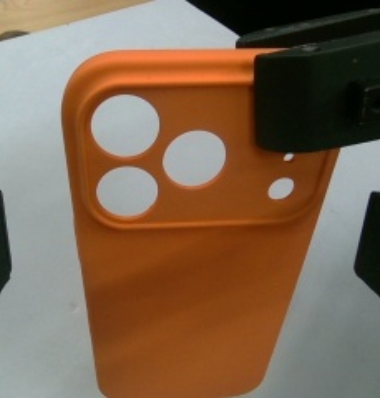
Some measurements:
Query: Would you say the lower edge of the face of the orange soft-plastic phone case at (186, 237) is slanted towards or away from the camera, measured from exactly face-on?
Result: Away.
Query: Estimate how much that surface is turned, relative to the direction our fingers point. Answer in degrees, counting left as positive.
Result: -5
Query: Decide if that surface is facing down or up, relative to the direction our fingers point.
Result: Down.
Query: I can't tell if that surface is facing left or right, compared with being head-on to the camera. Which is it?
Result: Right.
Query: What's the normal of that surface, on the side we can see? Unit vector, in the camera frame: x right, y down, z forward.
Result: [0.18, 0.56, -0.81]
